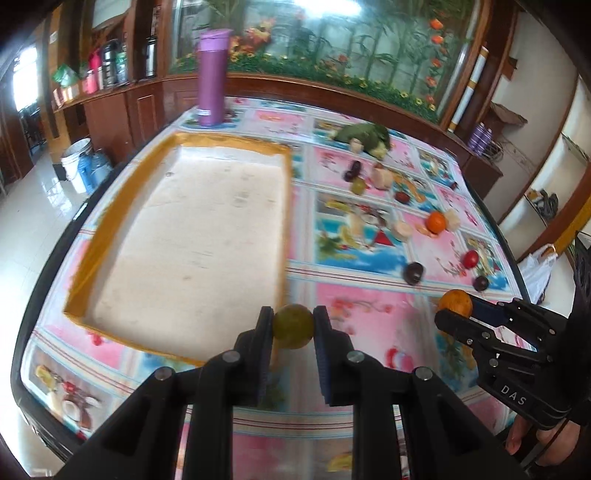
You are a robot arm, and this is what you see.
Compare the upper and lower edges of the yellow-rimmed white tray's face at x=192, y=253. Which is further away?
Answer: upper
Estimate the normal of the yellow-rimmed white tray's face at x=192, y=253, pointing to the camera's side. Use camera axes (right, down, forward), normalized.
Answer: x=0.20, y=-0.63, z=-0.75
